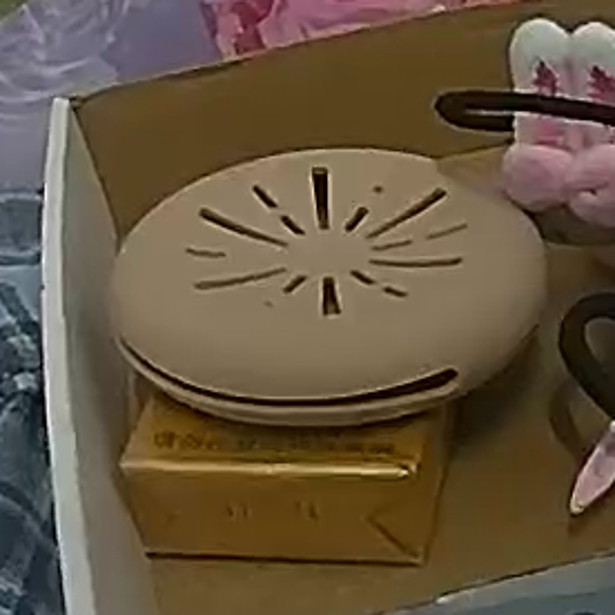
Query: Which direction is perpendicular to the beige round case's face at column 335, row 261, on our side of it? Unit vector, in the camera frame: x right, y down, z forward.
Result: [-0.11, -0.82, -0.57]
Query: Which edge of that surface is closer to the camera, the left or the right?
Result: The right edge
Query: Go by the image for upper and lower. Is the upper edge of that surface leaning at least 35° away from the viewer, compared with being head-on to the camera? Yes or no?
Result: Yes
